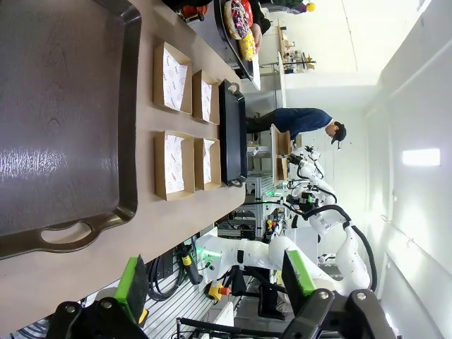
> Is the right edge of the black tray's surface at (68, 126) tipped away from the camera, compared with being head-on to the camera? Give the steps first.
Normal (right, down, forward): x=0.94, y=-0.02, z=-0.33
Result: yes
